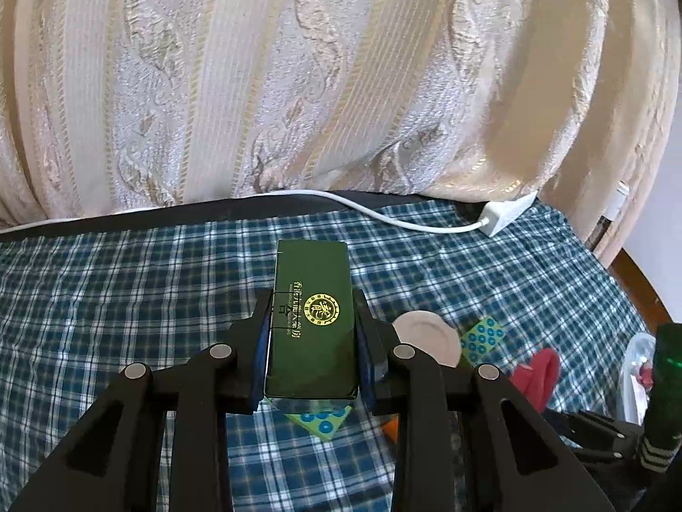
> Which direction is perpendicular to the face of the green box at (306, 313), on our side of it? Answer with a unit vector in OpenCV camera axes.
x=0.06, y=-0.58, z=-0.81
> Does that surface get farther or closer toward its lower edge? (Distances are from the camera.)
closer
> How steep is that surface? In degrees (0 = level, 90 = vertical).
10 deg
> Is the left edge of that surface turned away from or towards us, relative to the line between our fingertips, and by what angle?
away from us by 2 deg
